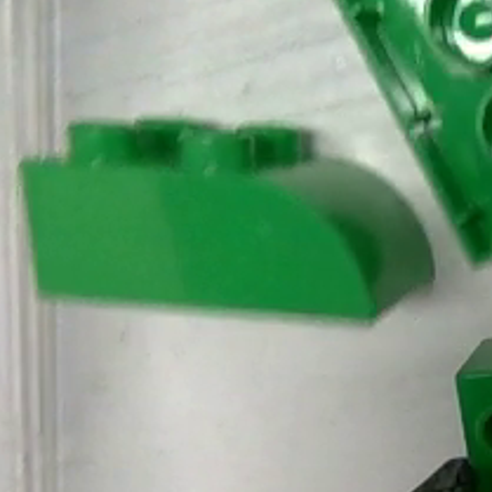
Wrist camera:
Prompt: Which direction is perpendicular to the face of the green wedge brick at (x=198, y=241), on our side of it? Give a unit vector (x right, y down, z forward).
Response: x=-0.43, y=0.18, z=-0.89

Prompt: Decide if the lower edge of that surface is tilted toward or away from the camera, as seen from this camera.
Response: Away.

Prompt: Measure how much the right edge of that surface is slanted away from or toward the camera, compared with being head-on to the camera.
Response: 28° toward.

